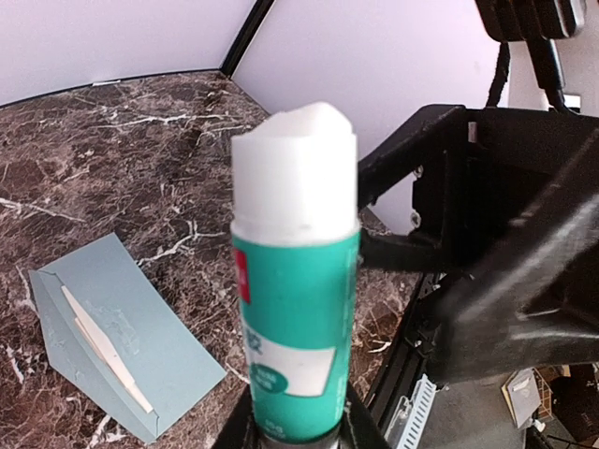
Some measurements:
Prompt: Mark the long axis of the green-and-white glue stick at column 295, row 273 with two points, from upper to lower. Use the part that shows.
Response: column 293, row 102 and column 297, row 443

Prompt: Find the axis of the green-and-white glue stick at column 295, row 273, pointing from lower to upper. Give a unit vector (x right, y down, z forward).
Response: [-0.01, -0.96, -0.28]

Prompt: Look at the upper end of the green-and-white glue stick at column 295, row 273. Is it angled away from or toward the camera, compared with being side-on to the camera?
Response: Toward the camera

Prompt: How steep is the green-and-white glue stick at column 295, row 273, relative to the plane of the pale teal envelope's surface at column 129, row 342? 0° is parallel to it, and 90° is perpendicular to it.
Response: 47 degrees

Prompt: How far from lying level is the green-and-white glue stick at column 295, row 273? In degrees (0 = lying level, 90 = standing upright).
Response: 47 degrees

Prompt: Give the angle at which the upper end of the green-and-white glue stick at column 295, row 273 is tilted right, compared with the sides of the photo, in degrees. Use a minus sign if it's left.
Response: -1

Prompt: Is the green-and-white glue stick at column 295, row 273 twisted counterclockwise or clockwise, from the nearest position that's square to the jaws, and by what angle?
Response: 0 degrees

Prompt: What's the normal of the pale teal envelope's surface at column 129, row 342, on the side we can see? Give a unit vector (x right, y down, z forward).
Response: [0.51, -0.59, -0.63]

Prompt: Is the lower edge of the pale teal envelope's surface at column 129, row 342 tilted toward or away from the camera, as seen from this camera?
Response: Toward the camera

